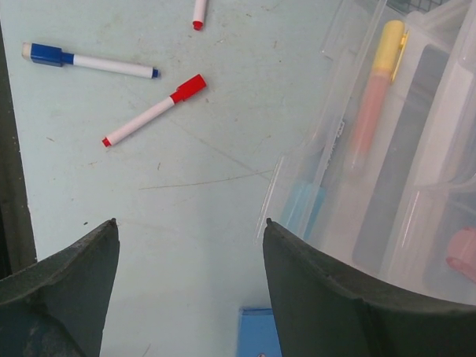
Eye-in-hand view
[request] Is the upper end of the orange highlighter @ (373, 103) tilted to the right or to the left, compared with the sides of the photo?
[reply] Right.
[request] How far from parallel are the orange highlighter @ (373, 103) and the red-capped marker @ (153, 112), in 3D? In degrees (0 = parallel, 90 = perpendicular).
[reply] 39 degrees.
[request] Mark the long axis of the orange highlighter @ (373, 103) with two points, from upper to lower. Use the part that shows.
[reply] (399, 20) and (349, 174)
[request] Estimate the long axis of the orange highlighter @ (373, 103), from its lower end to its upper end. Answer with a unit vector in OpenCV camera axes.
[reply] (0.30, -0.95, 0.03)
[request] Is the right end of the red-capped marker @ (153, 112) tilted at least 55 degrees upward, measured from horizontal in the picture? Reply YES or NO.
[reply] NO
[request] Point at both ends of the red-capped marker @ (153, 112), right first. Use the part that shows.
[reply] (204, 79) and (104, 144)
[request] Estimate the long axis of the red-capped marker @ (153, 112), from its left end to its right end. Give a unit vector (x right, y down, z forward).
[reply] (0.80, -0.56, 0.23)
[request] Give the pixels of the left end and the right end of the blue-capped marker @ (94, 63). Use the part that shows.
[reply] (22, 51) and (159, 74)
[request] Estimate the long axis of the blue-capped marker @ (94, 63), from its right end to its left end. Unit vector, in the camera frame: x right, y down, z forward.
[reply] (-0.93, -0.10, -0.36)
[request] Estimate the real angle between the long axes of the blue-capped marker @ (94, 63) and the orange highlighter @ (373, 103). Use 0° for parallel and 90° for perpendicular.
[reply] 79 degrees.
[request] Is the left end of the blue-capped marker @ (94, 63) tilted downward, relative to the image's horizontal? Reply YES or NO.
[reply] NO
